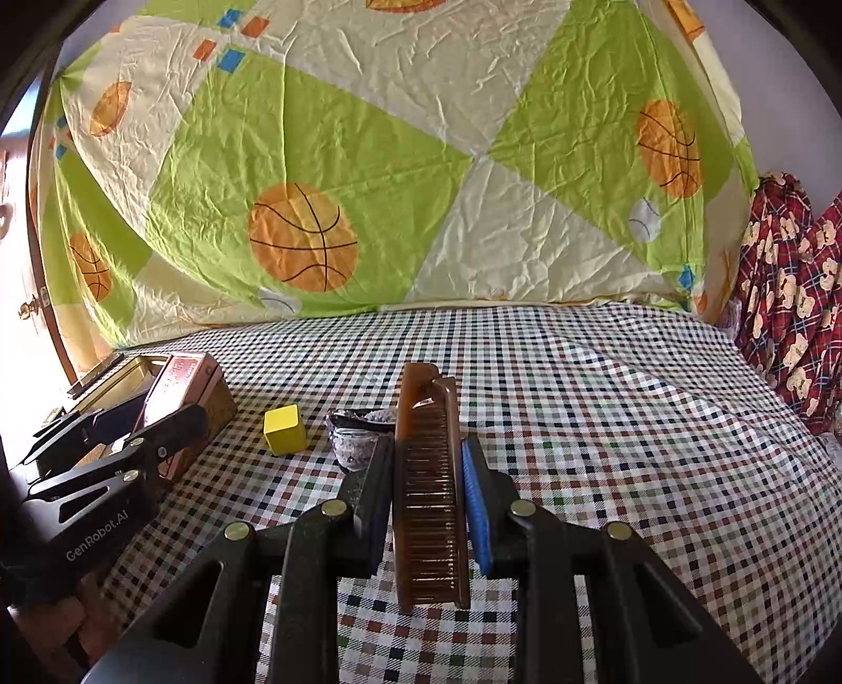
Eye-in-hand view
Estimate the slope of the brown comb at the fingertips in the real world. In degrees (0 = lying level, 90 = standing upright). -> 22 degrees
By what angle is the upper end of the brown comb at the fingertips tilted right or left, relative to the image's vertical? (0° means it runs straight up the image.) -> 1 degree left
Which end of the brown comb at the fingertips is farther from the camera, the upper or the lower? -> Upper
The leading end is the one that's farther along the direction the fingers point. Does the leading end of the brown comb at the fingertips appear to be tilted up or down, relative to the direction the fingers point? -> Up
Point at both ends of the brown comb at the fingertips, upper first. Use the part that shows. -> (428,362) and (432,613)
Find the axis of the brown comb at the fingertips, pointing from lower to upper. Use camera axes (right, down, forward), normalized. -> [0.00, -0.75, 0.67]
